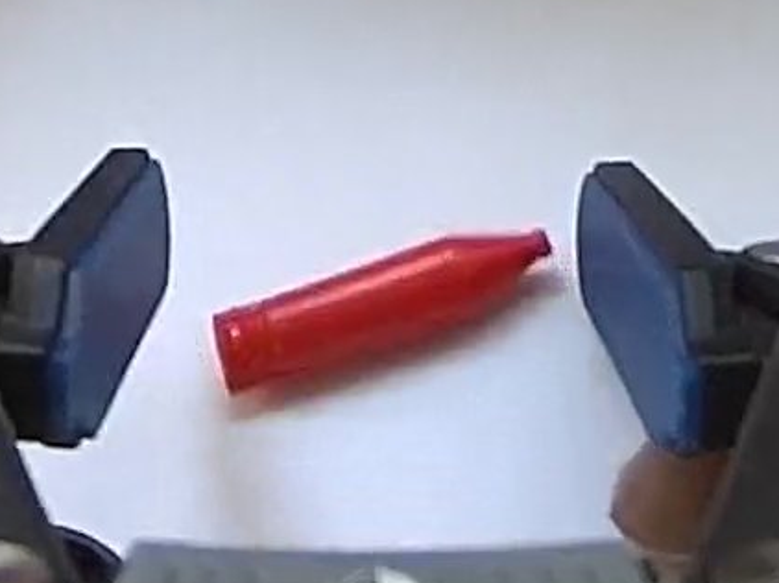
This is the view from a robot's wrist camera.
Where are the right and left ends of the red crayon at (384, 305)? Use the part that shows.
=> (550, 245) and (216, 360)
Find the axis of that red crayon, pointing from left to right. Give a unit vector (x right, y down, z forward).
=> x=0.94, y=-0.33, z=-0.02
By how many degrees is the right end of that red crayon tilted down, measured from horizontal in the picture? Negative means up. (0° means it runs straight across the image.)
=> -19
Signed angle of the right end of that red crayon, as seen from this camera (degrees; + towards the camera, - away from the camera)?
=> 1
